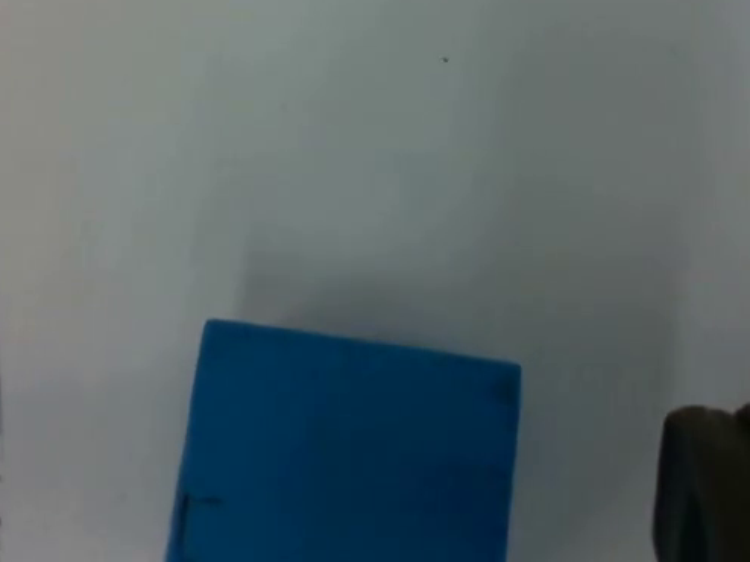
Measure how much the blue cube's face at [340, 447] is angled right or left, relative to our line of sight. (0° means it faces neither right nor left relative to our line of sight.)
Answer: 3 degrees left.
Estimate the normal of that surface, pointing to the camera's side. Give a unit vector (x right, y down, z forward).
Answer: x=-0.02, y=-0.14, z=-0.99
